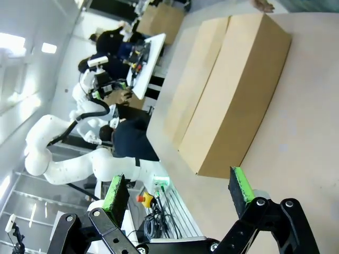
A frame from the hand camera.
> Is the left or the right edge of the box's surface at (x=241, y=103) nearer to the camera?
left
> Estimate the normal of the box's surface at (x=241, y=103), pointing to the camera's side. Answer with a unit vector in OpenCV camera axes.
[0.32, 0.37, -0.87]
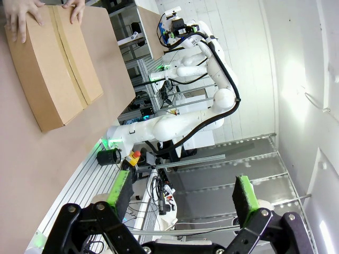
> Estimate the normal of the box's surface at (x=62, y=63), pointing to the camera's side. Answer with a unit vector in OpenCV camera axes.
[0.95, -0.18, -0.27]
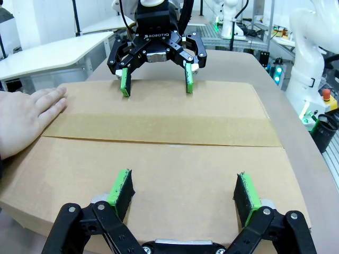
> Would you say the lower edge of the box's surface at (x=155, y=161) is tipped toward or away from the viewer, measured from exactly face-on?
toward
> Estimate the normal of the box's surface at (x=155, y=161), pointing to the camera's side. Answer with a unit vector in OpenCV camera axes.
[-0.03, -0.77, -0.64]
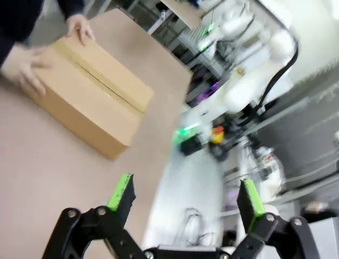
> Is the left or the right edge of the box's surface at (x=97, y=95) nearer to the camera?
left
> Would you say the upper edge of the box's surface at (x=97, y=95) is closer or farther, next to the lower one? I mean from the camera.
farther
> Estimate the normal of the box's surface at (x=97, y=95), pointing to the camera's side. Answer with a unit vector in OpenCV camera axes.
[0.62, -0.42, -0.66]
